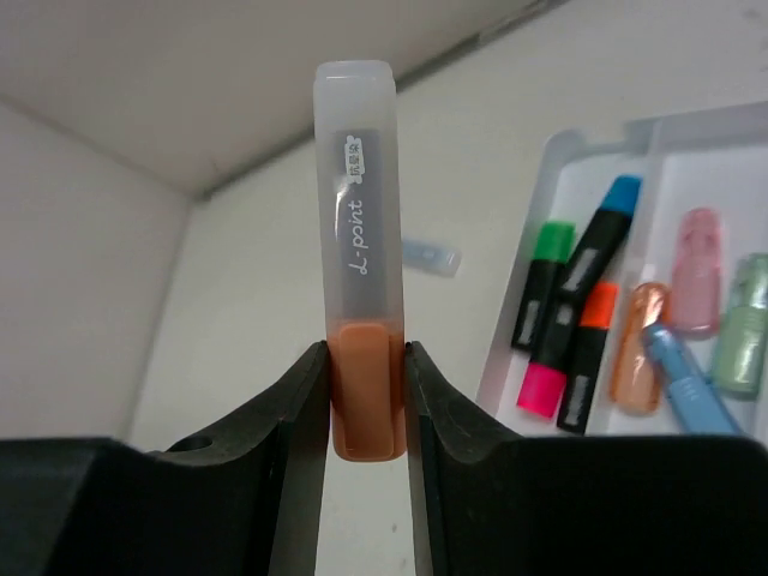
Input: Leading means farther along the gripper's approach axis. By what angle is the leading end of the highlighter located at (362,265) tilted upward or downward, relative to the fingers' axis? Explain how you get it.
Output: Ends: upper (352,62); lower (372,461)
Axis, lower to upper (right, down, forward): x=-0.05, y=-0.99, z=-0.10
Fingers: x=0.00, y=-0.76, z=0.65
Result: 46° upward
